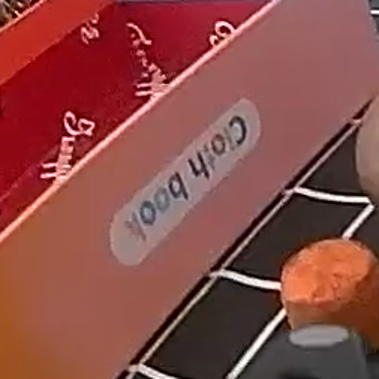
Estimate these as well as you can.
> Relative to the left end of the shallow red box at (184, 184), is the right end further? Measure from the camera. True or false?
true
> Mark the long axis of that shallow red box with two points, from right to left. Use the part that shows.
(260, 112) and (112, 257)
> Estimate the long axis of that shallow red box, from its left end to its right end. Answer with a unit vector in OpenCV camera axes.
x=0.64, y=-0.56, z=0.53
